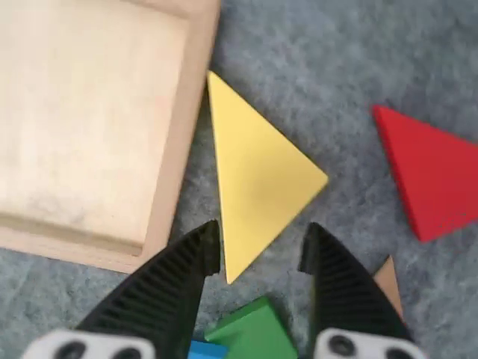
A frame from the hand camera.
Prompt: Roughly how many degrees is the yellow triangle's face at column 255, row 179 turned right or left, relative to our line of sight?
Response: right by 8°

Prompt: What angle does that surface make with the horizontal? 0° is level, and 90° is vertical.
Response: 2°

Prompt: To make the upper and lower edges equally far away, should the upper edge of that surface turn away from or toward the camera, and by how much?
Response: turn it away from the camera by 14°

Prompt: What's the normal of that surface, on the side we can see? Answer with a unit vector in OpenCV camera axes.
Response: (0.09, 0.23, -0.97)

